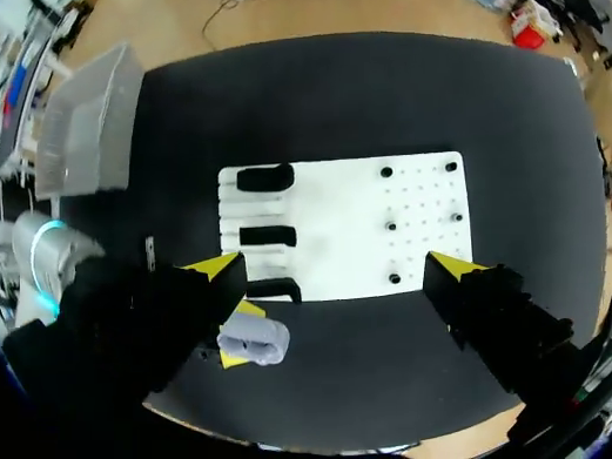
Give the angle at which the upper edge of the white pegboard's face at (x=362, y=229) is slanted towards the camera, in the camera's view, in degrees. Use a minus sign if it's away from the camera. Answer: 3
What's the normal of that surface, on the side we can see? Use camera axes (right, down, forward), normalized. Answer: (-0.15, 0.06, -0.99)
